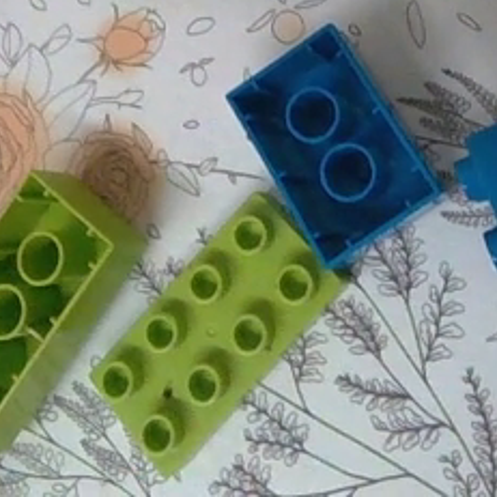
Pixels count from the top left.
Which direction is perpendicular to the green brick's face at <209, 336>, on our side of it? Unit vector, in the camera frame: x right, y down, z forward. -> [-0.33, 0.02, -0.94]
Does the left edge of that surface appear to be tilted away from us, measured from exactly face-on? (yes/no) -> yes
